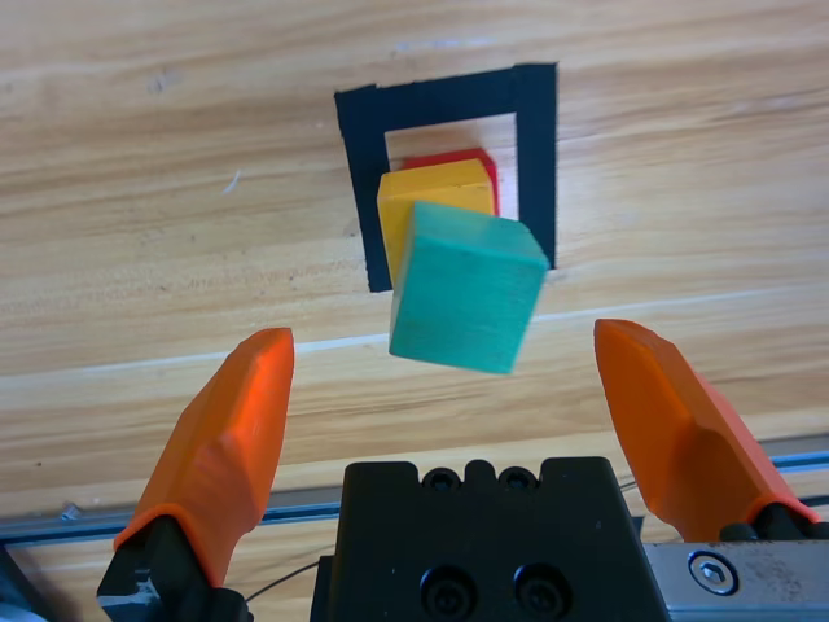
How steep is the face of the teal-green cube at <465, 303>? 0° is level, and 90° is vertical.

1 deg

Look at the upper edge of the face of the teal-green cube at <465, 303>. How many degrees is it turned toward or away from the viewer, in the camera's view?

26 deg toward

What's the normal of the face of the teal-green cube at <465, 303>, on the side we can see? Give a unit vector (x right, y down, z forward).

x=0.00, y=0.44, z=-0.90

